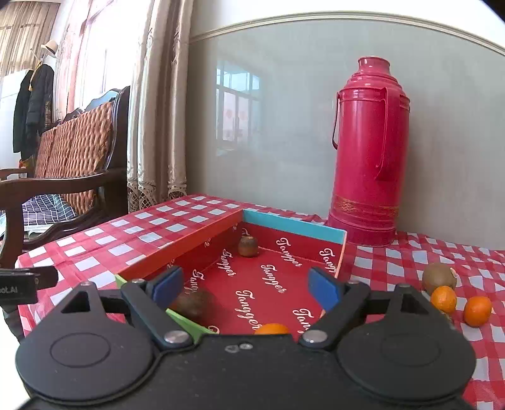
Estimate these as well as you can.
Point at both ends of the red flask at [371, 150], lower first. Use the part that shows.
[358, 245] and [372, 56]
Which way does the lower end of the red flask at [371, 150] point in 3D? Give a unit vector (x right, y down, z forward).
(-0.02, 0.96, 0.29)
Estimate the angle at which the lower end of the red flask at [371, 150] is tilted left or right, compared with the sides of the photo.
Left by 4°.
